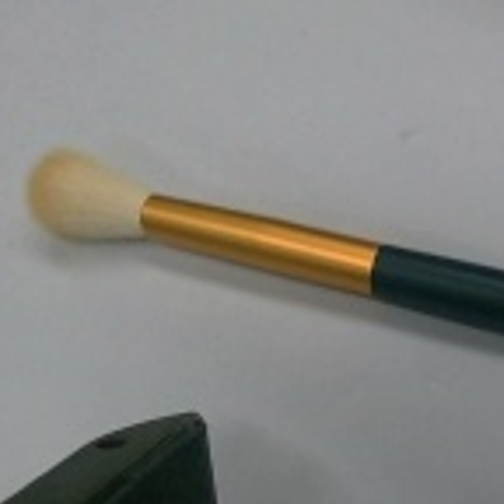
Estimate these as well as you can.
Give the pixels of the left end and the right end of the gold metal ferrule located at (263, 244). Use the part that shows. (140, 214) and (373, 270)
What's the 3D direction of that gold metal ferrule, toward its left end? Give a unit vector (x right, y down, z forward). [-0.87, -0.19, 0.46]
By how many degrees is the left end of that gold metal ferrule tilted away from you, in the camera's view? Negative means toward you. 27
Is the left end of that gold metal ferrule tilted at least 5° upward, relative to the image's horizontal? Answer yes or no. yes
